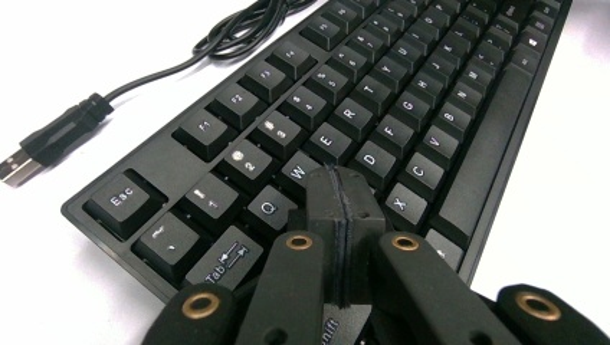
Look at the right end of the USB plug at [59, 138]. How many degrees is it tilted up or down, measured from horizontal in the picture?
37° up

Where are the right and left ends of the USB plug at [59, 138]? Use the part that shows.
[107, 101] and [2, 180]

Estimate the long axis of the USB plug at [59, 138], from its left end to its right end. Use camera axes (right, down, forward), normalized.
x=0.56, y=-0.72, z=0.41

